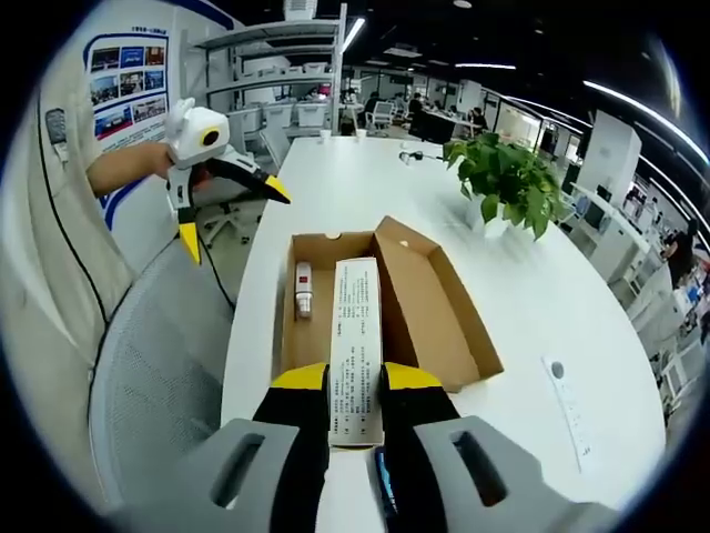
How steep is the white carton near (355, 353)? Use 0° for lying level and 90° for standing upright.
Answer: 8°
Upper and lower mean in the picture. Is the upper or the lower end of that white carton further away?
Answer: upper
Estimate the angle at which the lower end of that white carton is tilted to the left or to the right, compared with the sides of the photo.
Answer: left by 1°
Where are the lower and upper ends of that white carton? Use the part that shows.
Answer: (353, 446) and (357, 257)
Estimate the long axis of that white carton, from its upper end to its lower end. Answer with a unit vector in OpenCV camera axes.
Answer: x=-0.02, y=0.78, z=-0.63
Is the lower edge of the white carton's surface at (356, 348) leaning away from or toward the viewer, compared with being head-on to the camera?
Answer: toward
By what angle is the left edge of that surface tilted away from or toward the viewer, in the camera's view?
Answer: away by 3°
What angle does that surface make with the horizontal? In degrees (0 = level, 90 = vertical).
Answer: 11°
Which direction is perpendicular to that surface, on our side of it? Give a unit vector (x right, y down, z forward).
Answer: x=-0.05, y=-0.62, z=-0.78
